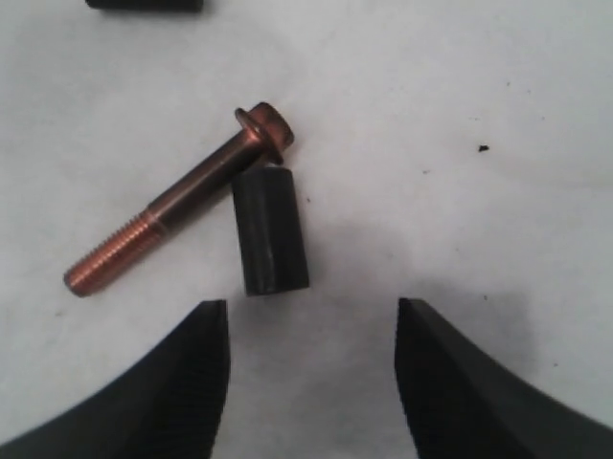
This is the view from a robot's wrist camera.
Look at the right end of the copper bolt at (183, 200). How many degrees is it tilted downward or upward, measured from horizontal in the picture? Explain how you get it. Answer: Ends: right (282, 117); left (73, 292)
Result: 40° up
